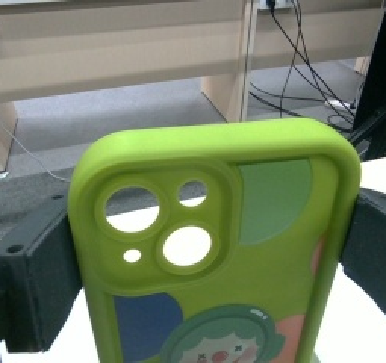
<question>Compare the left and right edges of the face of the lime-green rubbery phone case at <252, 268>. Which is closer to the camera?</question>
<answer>left</answer>
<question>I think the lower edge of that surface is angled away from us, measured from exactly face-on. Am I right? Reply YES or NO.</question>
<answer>YES</answer>
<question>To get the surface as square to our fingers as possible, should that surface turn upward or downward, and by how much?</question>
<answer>turn it 7° up</answer>
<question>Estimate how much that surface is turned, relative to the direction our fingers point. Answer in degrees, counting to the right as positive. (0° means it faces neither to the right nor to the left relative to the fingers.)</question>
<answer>9</answer>
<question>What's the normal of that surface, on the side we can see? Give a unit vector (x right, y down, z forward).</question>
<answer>[0.17, 0.40, -0.90]</answer>
